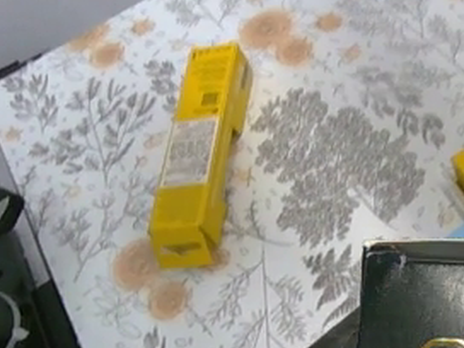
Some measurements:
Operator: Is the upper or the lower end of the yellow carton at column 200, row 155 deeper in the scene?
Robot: upper
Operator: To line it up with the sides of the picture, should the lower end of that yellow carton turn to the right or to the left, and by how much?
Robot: turn it right by 15 deg
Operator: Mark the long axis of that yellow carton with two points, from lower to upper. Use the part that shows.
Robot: column 170, row 268 and column 230, row 43
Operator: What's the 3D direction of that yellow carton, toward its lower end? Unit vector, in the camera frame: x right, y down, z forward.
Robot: (-0.19, 0.83, -0.53)
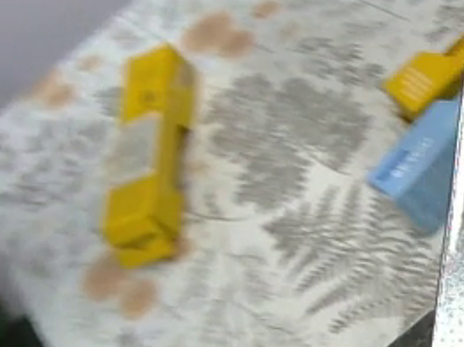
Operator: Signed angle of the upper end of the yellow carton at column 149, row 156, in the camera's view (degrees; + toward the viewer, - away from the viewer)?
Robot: -39
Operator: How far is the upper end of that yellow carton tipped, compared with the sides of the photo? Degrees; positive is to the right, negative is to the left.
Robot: 6
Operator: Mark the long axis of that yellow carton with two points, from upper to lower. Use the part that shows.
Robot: column 162, row 44 and column 137, row 267
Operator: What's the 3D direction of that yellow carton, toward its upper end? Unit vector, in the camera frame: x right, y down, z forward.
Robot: (0.04, -0.79, 0.61)
